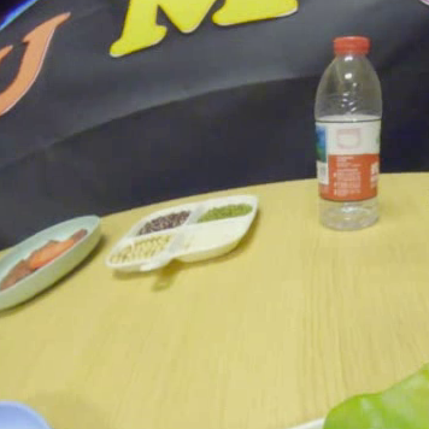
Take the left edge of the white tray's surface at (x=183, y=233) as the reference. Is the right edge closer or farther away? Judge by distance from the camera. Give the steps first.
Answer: Normal (right, down, forward): x=-0.21, y=-0.91, z=-0.35
Result: closer
